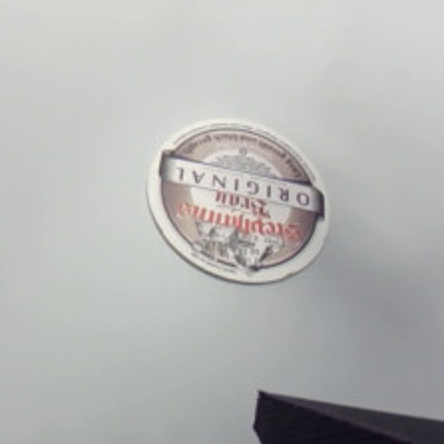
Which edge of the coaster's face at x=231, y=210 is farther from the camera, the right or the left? The right edge.
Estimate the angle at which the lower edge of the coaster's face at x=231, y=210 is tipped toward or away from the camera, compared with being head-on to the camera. Toward the camera by 31 deg.
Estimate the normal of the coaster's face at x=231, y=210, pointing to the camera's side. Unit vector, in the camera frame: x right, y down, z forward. x=0.21, y=-0.48, z=-0.85
